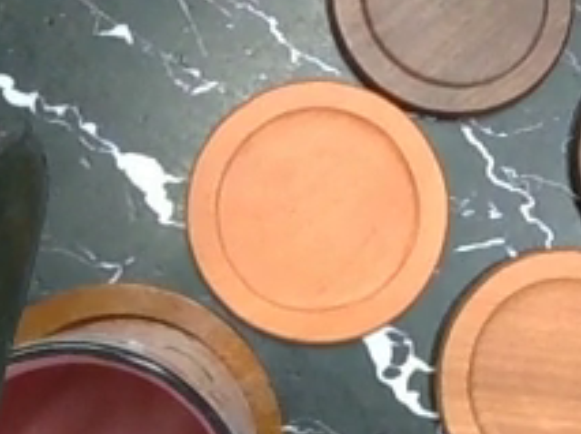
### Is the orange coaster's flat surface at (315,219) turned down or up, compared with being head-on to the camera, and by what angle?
Up by 3 degrees

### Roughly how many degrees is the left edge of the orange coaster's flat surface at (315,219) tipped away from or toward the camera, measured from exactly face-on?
Toward by 4 degrees

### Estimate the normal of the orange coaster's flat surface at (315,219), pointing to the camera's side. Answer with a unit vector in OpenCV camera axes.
[0.05, -0.05, -1.00]

